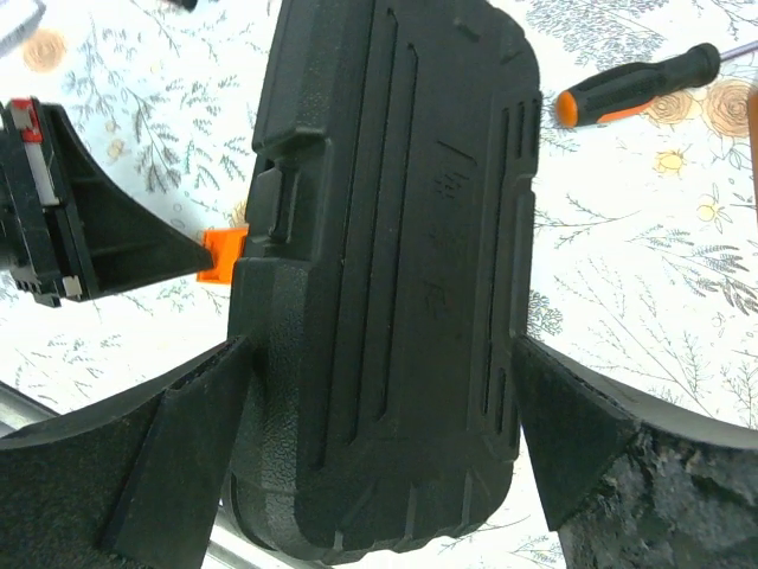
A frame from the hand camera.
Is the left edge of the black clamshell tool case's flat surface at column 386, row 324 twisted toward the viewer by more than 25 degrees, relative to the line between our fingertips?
Yes.

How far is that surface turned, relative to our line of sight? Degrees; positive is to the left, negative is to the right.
-40

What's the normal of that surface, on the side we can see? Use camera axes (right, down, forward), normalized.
x=0.63, y=-0.01, z=-0.77

